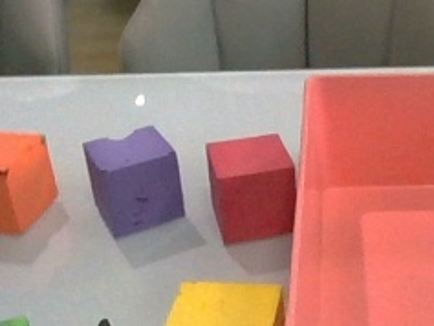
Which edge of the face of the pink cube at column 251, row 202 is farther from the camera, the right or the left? Right
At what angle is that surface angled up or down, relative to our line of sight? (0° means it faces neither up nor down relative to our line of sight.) 33 degrees down
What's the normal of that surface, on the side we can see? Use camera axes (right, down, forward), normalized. x=0.11, y=0.49, z=-0.86
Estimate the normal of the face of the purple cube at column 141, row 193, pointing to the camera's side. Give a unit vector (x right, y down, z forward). x=0.36, y=0.44, z=-0.82
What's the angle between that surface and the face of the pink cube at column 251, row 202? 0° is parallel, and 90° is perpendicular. 15 degrees
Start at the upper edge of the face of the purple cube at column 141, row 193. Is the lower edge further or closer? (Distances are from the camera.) Further
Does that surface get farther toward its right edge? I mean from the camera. Yes
